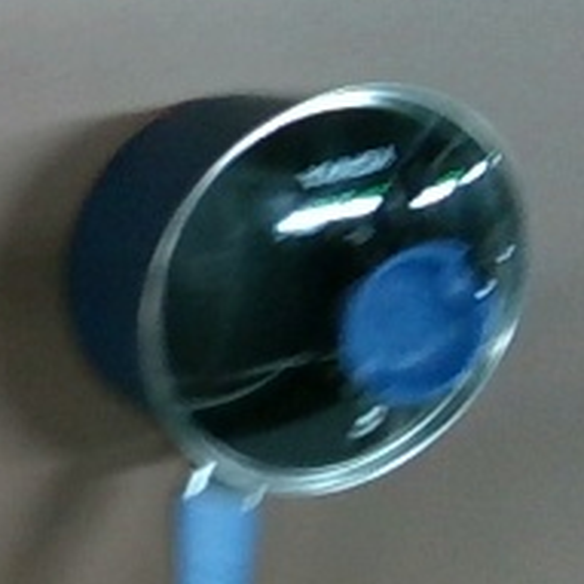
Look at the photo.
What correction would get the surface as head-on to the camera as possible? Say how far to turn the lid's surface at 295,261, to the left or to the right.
Turn it 21° left

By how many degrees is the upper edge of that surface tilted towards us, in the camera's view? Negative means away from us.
10

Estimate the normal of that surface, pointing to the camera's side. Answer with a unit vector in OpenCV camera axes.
x=0.34, y=0.19, z=-0.92

